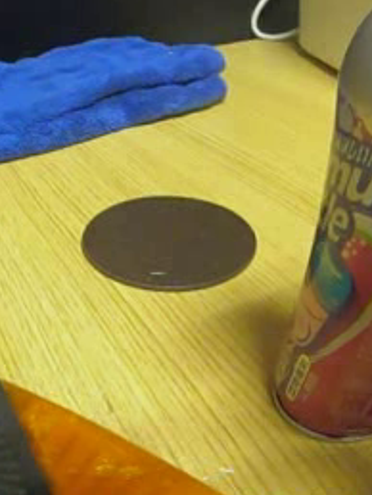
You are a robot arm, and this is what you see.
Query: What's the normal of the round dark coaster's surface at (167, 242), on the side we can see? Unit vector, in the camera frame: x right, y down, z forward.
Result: x=0.02, y=-0.83, z=-0.55
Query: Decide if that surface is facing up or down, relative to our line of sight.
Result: Up
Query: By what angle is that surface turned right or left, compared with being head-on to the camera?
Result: 1 degree right
